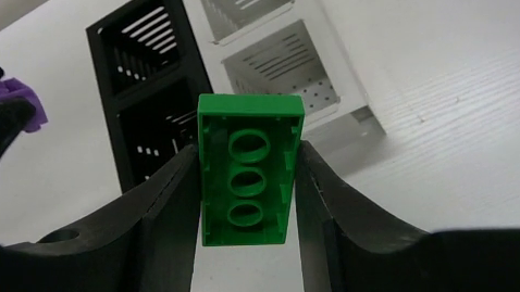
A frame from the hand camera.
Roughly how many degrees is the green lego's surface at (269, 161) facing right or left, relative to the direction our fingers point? Right by 5 degrees.
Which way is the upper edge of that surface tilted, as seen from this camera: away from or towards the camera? Towards.
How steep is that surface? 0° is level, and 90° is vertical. 53 degrees.
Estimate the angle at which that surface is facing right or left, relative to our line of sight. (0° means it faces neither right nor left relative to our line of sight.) Right by 7 degrees.
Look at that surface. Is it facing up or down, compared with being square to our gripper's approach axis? Up.
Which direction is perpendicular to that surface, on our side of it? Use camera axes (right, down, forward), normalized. x=0.08, y=0.61, z=-0.78
